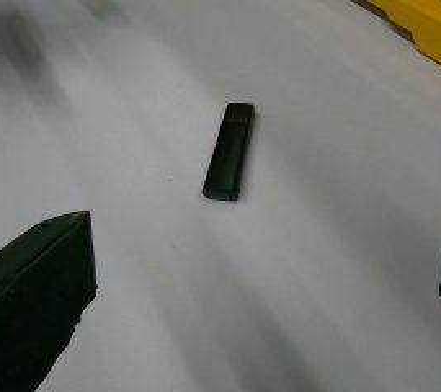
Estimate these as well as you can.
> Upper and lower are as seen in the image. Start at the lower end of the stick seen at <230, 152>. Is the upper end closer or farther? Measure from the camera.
farther
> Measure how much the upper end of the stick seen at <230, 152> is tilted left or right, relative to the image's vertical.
right by 14°
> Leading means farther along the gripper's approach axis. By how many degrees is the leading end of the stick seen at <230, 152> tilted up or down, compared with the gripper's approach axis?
up by 41°
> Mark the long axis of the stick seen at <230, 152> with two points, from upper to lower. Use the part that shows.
<242, 101> and <218, 201>
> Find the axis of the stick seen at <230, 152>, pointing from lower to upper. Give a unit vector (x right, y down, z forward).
[0.20, -0.84, 0.50]
